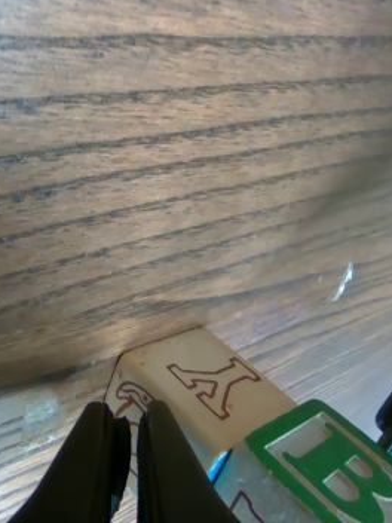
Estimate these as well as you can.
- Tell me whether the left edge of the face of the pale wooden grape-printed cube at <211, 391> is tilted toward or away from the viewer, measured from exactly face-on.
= toward the viewer
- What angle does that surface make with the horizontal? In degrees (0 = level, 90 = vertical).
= 88 degrees
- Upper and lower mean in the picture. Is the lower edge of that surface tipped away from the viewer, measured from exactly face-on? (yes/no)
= no
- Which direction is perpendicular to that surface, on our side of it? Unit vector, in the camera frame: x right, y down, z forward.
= [0.28, -0.86, -0.42]
